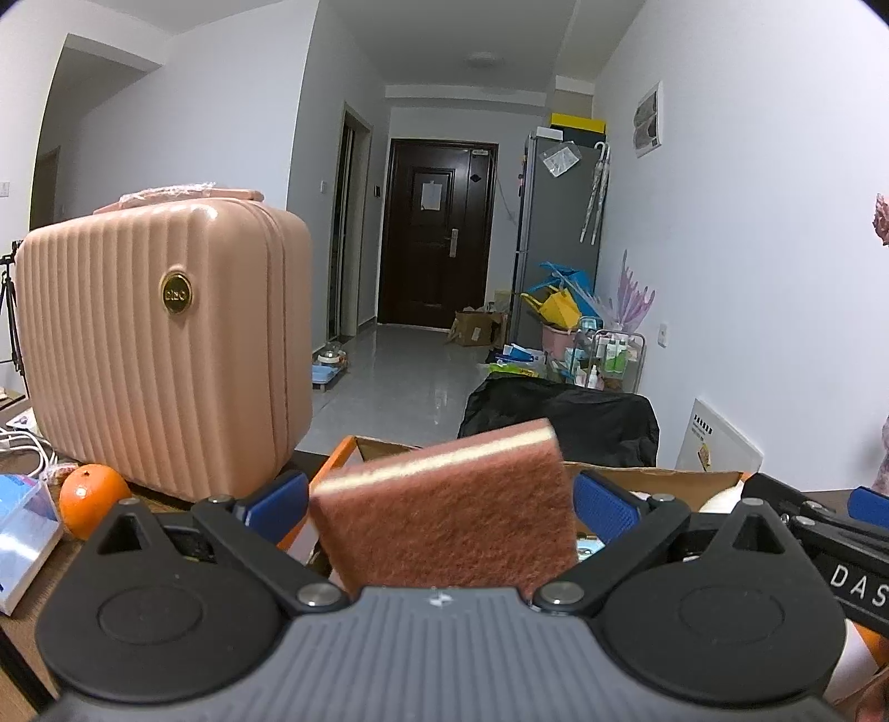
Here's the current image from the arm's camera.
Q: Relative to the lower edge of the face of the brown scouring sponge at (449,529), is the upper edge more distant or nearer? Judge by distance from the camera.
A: Nearer
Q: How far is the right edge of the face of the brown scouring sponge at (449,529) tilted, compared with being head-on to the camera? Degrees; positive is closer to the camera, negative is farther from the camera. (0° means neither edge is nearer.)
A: 5
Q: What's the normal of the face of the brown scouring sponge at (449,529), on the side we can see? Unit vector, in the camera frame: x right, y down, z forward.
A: (-0.07, 0.21, -0.97)
